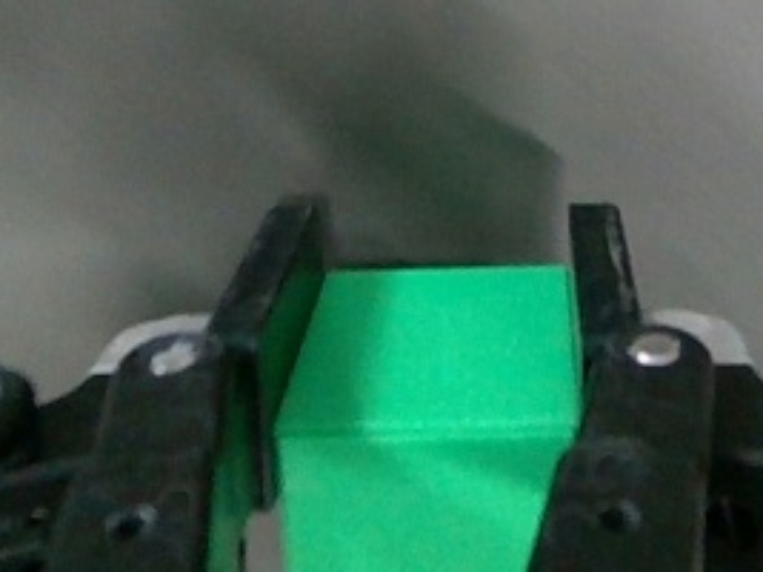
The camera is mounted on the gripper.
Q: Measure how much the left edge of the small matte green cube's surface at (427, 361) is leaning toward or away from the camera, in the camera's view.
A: away by 5 degrees
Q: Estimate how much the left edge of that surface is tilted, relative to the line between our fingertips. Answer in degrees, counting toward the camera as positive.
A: 0
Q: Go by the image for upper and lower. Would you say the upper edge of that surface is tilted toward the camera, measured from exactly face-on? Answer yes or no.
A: no
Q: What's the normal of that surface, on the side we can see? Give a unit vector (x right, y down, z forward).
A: (-0.08, -0.76, -0.64)
